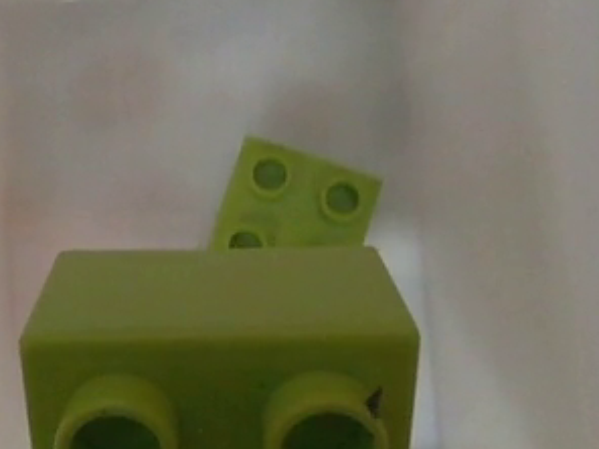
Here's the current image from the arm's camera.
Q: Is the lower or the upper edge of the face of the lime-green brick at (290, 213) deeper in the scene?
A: upper
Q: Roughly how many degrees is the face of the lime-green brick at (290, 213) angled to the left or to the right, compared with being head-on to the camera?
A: 3 degrees right
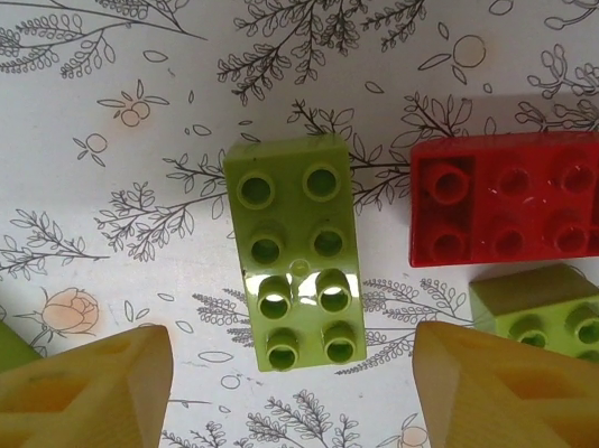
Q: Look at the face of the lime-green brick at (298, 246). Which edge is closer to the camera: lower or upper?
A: upper
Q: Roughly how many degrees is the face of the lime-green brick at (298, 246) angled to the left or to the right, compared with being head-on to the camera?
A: 2 degrees right
